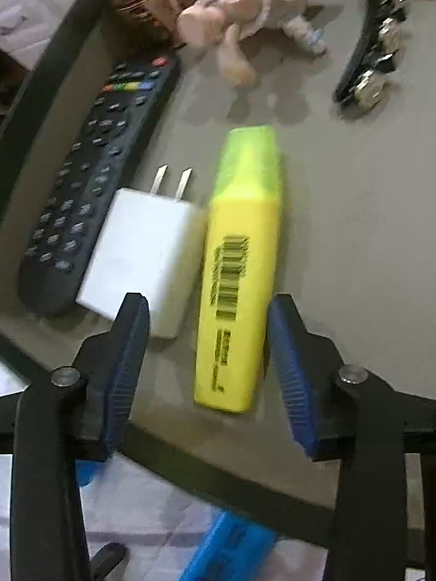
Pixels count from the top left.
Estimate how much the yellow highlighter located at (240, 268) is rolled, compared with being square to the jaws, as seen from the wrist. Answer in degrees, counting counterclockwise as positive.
-9

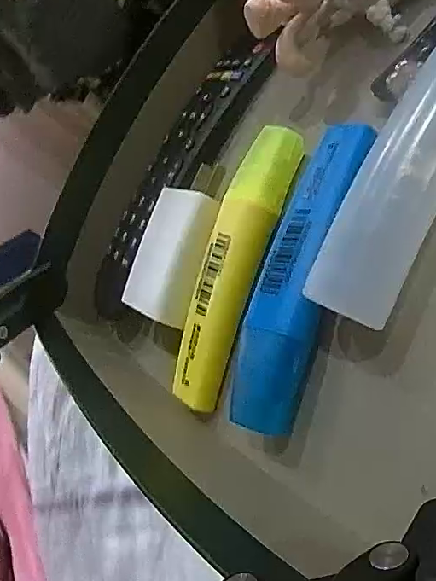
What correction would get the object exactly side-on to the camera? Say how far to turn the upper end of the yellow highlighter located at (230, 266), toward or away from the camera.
Turn it 4° toward the camera

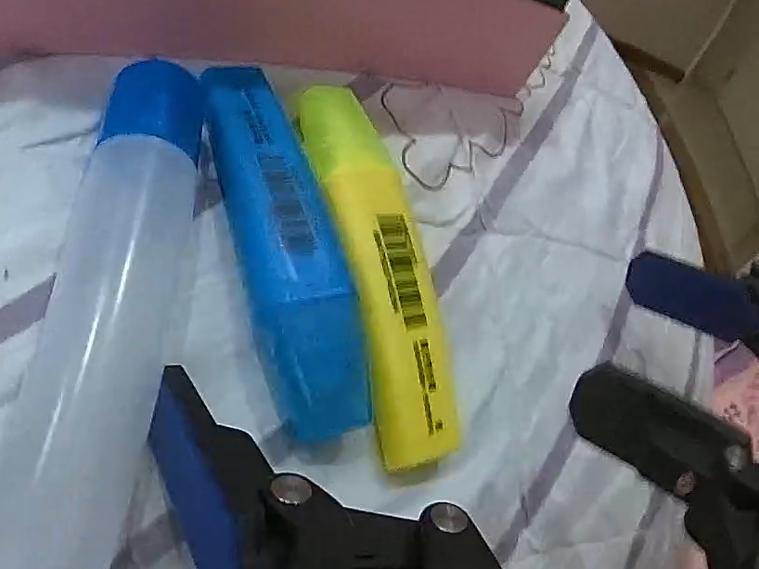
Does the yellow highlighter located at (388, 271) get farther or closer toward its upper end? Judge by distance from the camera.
Farther

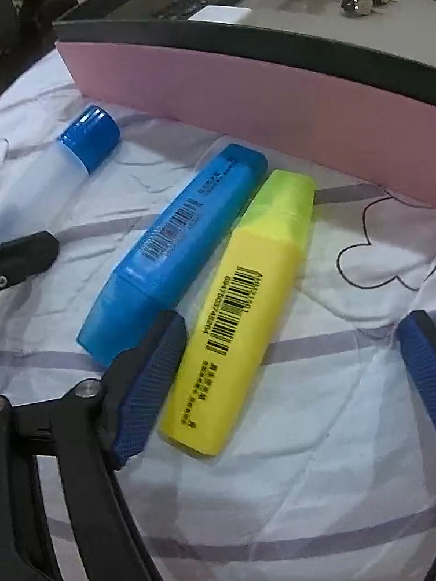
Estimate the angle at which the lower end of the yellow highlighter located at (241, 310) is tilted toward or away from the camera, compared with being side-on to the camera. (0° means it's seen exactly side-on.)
13° toward

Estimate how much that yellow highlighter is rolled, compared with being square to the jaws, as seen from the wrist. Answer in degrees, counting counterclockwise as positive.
-26

